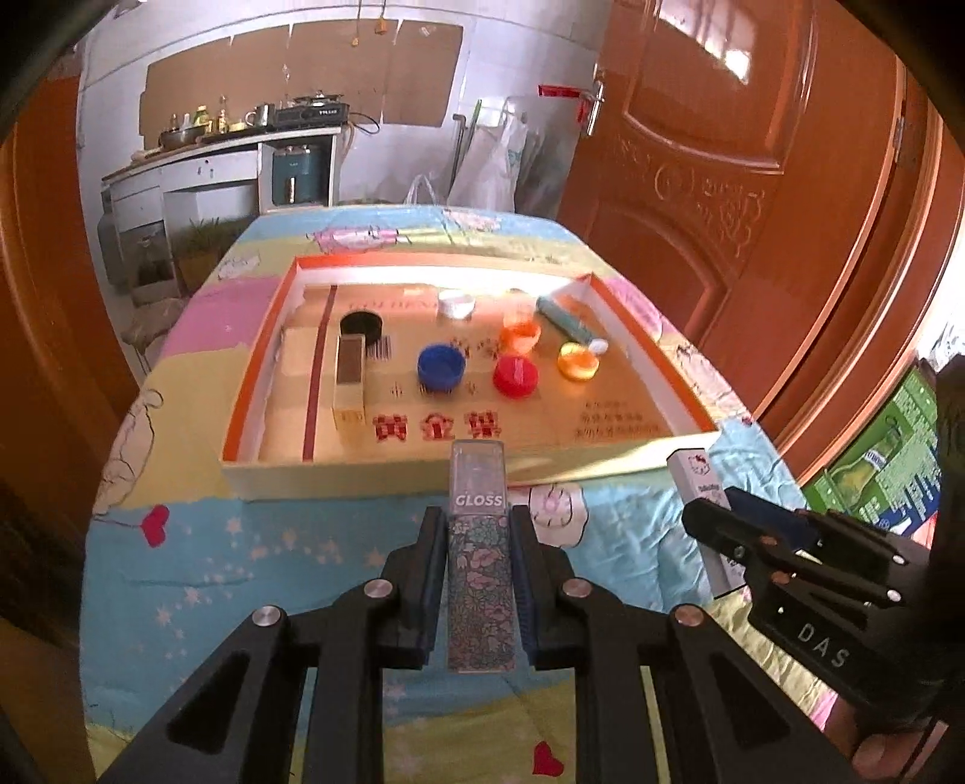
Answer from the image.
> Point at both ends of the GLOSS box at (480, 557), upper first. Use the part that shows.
(478, 439) and (482, 673)
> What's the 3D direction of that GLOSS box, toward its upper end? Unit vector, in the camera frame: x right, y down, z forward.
(-0.02, -0.75, 0.66)
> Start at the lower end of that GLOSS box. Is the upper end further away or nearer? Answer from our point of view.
further away
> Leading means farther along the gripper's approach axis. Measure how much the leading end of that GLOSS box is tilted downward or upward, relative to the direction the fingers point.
38 degrees upward
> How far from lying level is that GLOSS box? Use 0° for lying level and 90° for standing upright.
6 degrees
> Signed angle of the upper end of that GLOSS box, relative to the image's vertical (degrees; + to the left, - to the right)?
1
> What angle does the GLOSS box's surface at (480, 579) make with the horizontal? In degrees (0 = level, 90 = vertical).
10 degrees
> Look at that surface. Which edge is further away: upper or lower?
the upper edge
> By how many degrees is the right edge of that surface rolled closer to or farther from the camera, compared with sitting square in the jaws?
3 degrees farther from the camera
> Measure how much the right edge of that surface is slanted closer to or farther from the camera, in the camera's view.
4 degrees farther from the camera
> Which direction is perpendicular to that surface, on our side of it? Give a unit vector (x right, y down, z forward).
(0.07, -0.64, -0.76)
